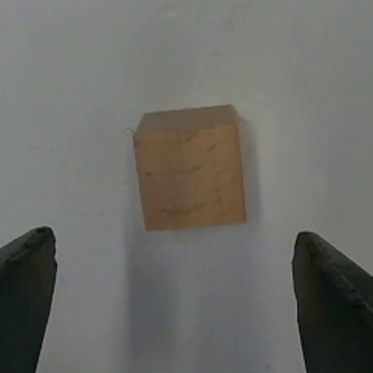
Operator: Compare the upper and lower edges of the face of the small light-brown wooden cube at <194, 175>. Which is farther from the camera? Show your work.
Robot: Normal (right, down, forward): [-0.03, 0.31, -0.95]
Result: the lower edge
